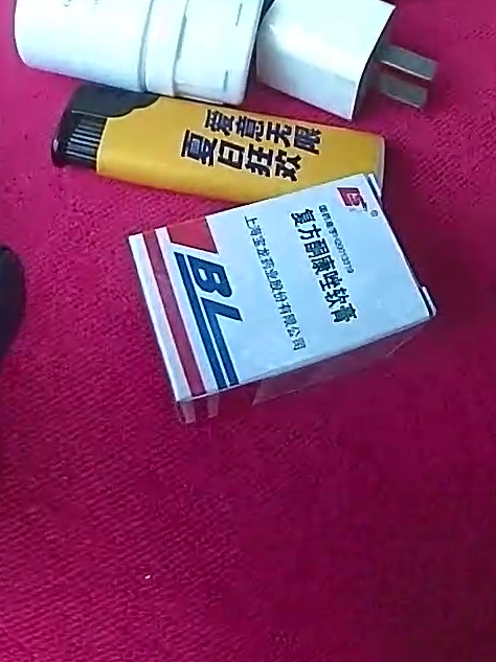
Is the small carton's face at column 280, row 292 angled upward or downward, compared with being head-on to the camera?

up

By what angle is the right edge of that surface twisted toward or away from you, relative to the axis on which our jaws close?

away by 2 deg

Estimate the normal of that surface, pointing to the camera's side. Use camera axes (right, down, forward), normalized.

(0.02, -0.26, -0.97)

